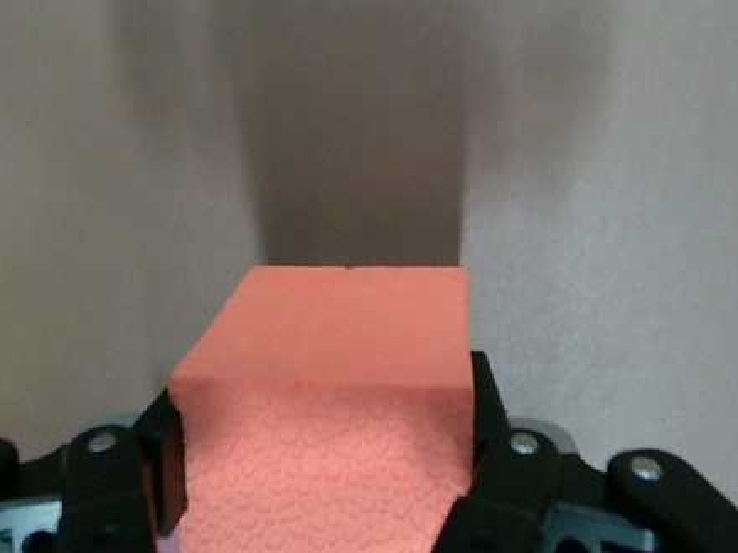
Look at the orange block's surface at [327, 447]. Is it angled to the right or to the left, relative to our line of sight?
To the left.
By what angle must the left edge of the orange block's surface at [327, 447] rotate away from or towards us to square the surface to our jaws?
Turn it 4° towards us.
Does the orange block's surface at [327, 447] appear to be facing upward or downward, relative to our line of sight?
Downward.
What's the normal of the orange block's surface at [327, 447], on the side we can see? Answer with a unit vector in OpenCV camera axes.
(-0.08, 0.27, -0.96)
